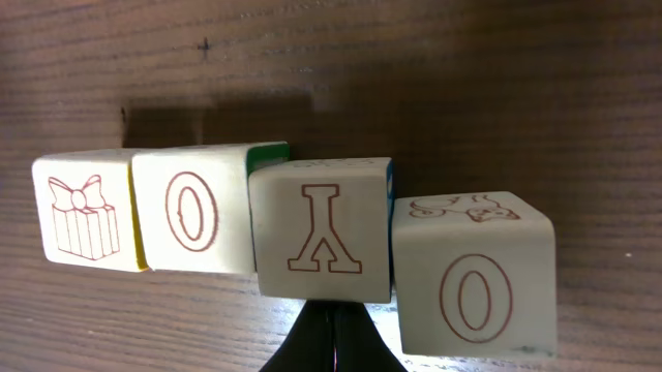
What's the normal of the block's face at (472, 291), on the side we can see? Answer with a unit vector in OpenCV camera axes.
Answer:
x=-0.18, y=0.14, z=-0.98
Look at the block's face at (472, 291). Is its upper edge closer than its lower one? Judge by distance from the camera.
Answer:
yes
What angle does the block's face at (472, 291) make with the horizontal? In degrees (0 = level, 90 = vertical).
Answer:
3°
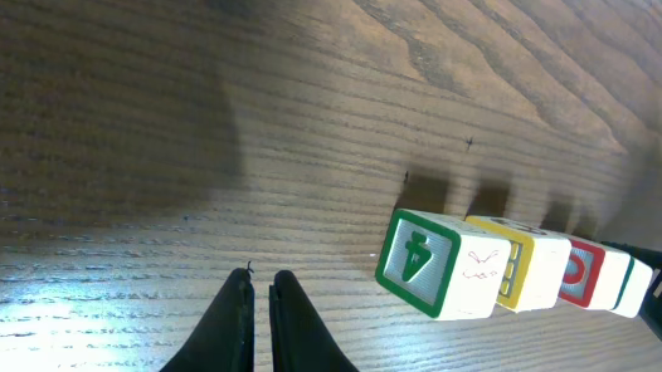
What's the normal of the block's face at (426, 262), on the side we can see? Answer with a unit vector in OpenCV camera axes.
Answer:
x=-0.74, y=-0.15, z=-0.65
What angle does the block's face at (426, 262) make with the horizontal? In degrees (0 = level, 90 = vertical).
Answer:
89°
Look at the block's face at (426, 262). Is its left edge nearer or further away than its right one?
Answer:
further away
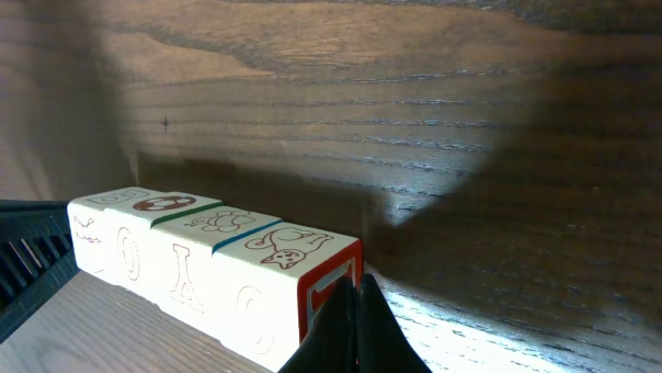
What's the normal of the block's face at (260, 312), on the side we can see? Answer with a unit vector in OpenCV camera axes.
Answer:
x=-0.53, y=0.19, z=-0.83
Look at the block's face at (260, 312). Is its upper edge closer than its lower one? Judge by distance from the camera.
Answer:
yes
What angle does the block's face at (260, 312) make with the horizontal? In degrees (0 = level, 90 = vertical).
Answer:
2°
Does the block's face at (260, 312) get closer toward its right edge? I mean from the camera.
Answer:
yes
